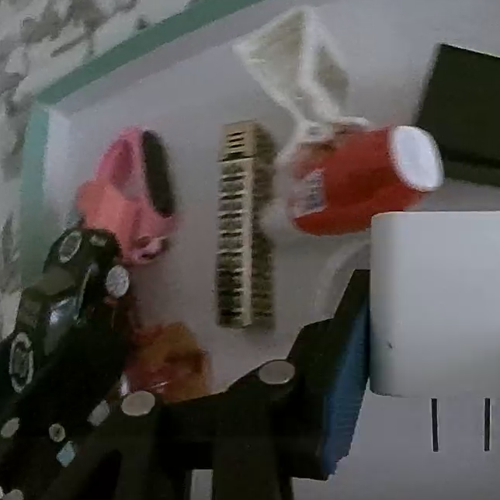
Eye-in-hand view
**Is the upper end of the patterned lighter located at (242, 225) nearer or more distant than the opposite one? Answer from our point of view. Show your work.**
Ends: upper (247, 121); lower (245, 328)
Axis, lower to upper (right, down, forward): x=0.01, y=-0.99, z=0.12
Result: more distant

